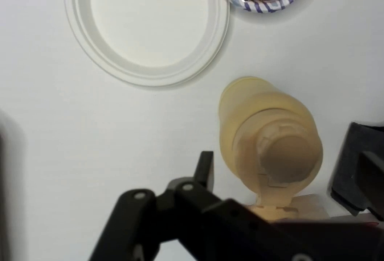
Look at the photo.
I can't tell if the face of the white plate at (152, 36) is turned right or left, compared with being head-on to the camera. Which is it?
Left.

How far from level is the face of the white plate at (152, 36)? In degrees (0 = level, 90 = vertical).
0°.

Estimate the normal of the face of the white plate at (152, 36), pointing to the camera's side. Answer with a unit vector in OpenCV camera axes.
[-0.12, 0.26, -0.96]

